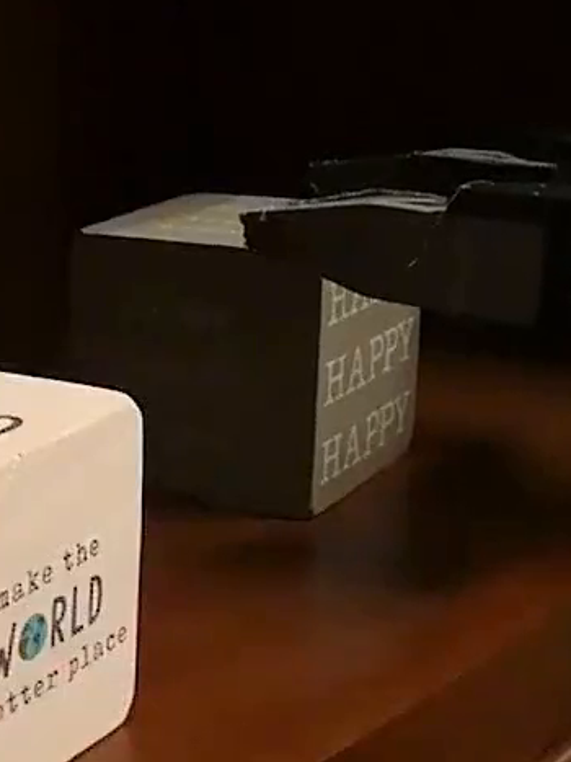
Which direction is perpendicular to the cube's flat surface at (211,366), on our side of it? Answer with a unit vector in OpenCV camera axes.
(-0.42, 0.18, -0.89)

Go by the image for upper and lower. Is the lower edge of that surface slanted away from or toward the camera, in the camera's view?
away from the camera

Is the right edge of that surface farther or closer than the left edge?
closer

